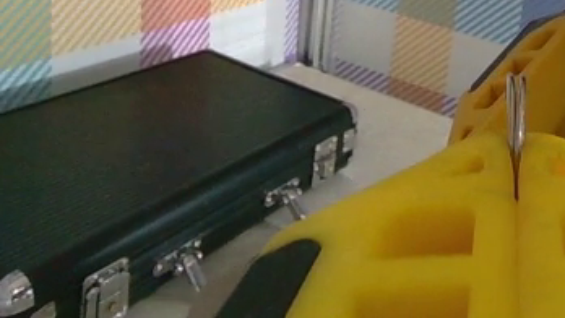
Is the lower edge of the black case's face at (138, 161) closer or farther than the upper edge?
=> Closer
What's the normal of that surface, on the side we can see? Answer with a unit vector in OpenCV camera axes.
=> (0.04, -0.86, -0.51)
